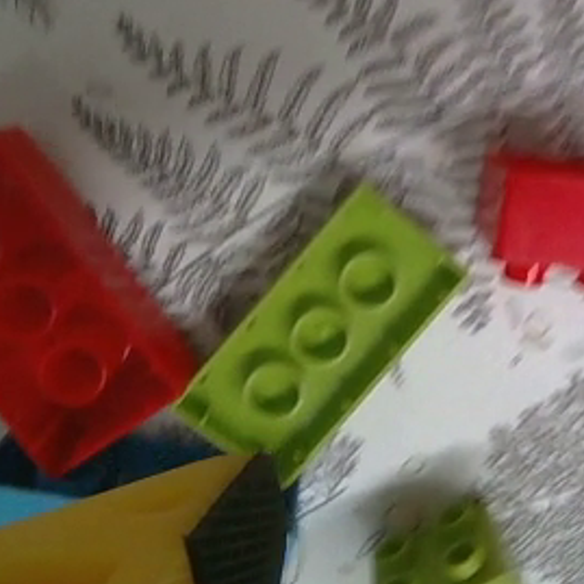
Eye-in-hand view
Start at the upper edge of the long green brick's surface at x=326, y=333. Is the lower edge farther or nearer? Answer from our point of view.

Farther

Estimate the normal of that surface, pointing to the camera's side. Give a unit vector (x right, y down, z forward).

(-0.16, 0.23, -0.96)

